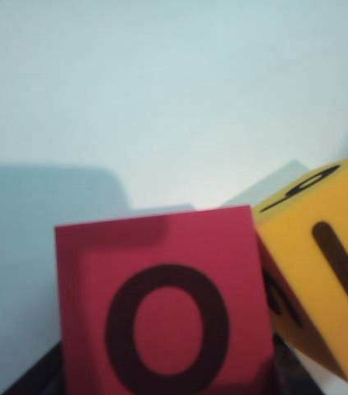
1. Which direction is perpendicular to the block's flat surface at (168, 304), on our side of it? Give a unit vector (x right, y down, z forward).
[0.01, -0.14, -0.99]
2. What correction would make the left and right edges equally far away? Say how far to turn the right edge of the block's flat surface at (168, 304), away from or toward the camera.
0°
